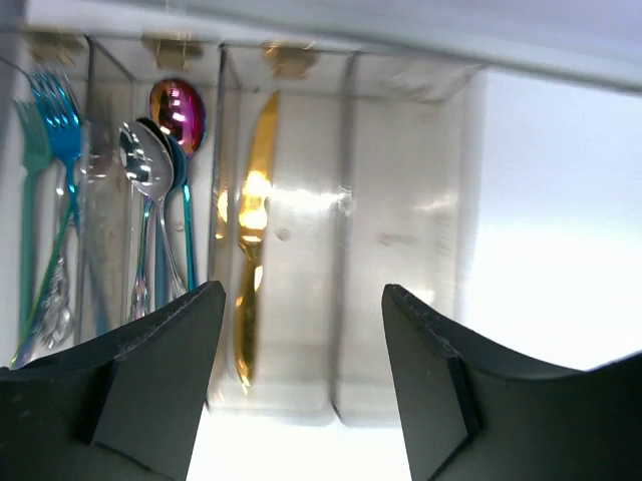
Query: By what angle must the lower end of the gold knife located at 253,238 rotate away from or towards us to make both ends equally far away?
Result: Turn it 1 degree away from us.
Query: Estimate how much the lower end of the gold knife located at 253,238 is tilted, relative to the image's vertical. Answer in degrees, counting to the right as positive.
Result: -5
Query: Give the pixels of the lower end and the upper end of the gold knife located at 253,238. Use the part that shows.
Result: 240,387 and 267,90
